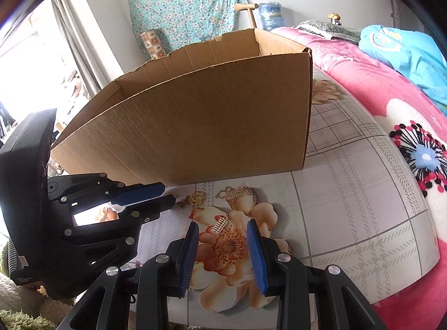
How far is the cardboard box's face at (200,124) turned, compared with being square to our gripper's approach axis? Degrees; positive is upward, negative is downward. -44
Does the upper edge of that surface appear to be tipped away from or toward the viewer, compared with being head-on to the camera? toward
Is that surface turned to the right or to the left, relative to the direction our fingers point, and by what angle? left by 1°
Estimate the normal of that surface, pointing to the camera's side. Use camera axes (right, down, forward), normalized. (-0.01, 0.79, -0.62)
